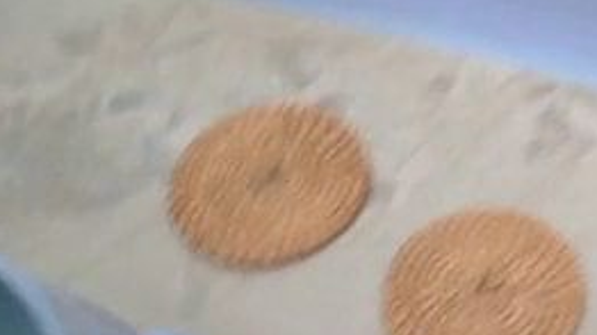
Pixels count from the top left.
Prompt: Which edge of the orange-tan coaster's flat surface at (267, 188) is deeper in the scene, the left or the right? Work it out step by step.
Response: Normal (right, down, forward): [-0.23, -0.64, -0.74]
Result: The left edge.

